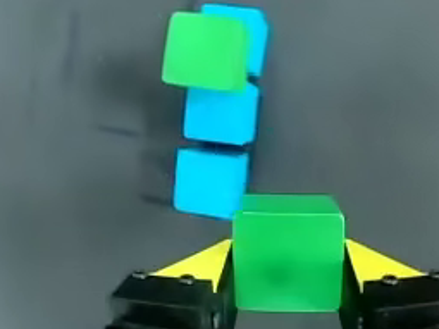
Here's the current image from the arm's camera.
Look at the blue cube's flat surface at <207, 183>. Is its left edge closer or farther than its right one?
Farther.
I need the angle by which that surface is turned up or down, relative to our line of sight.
10° down.
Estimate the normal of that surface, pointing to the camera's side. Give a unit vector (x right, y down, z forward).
x=-0.21, y=0.11, z=-0.97
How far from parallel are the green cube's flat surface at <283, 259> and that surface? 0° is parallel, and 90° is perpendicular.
2°.
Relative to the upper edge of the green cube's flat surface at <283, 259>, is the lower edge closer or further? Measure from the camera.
Further.
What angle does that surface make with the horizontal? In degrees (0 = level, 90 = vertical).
3°.
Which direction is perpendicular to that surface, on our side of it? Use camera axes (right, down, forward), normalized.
x=-0.23, y=0.07, z=-0.97
